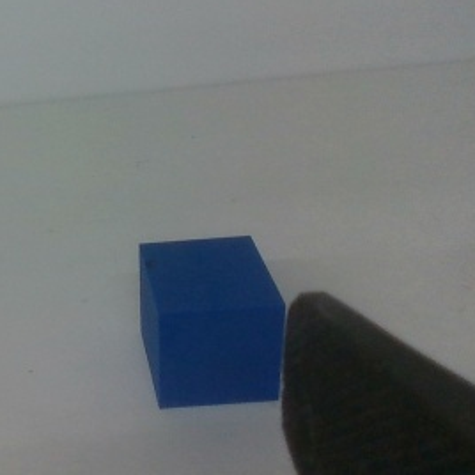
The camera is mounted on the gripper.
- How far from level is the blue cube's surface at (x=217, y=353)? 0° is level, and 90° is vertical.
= 89°.
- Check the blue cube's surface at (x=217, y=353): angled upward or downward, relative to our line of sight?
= Down.
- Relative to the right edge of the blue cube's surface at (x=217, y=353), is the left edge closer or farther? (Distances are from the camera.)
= Closer.
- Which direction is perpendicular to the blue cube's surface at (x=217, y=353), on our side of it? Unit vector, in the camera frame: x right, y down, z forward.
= [0.21, 0.55, -0.81]
